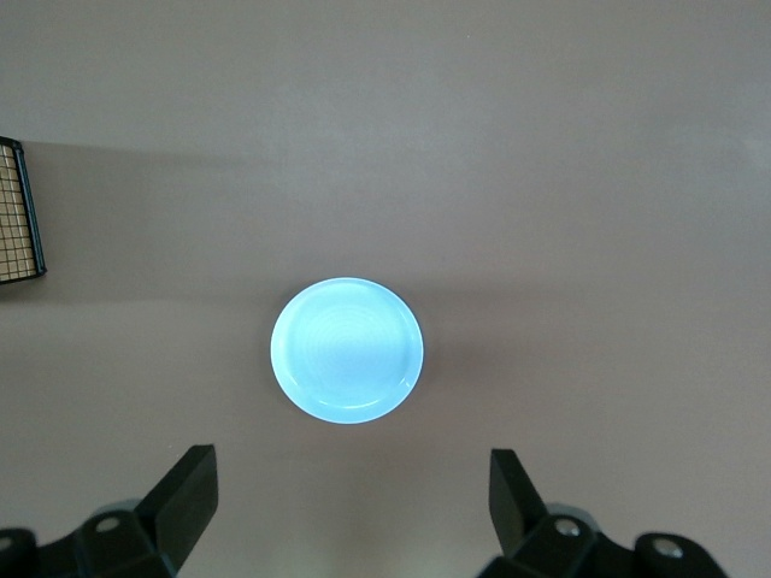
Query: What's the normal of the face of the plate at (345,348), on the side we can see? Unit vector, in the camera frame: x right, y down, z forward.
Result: x=0.01, y=0.15, z=-0.99
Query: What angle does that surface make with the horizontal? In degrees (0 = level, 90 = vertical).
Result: 0 degrees
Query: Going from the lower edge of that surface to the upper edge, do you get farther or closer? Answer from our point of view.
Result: closer
